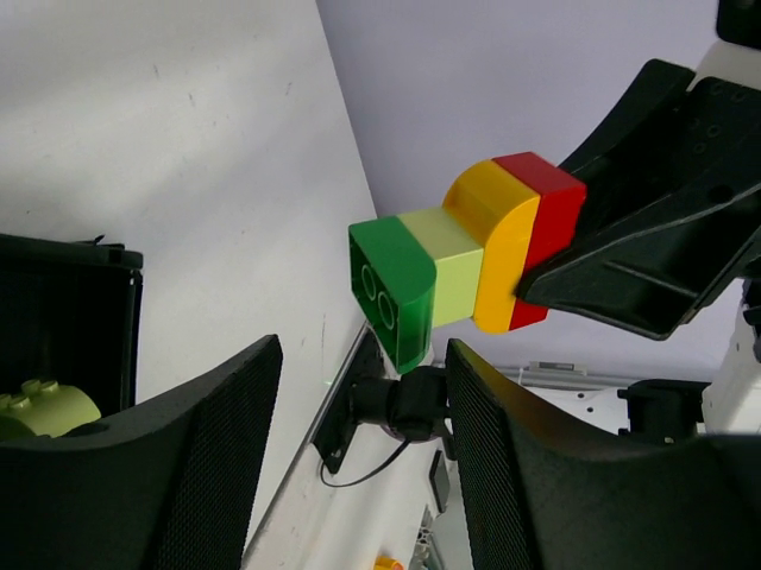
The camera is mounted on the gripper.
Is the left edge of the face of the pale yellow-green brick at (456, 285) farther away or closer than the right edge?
Closer.
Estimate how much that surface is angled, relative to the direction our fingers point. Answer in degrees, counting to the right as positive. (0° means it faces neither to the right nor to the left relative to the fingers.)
22
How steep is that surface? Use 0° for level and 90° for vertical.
51 degrees.
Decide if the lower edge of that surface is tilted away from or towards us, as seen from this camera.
Away.
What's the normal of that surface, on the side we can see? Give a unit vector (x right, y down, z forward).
x=0.35, y=0.56, z=-0.75
